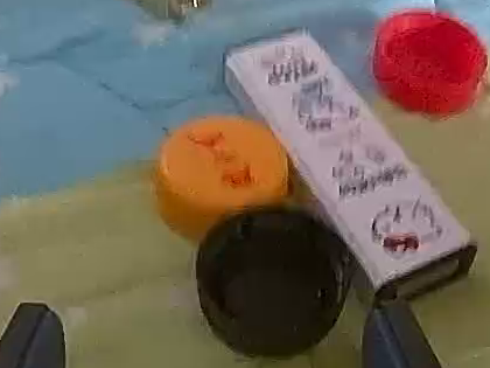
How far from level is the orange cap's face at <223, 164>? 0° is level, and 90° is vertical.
0 deg

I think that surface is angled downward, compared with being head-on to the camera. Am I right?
no

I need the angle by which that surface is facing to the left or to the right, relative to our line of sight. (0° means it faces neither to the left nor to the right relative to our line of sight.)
2 deg right

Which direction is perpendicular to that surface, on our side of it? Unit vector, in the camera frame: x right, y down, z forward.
(0.05, -0.65, -0.76)

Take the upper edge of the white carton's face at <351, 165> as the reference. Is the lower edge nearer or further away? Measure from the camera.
nearer

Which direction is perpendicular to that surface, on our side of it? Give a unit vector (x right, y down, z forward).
(0.02, -0.66, -0.75)

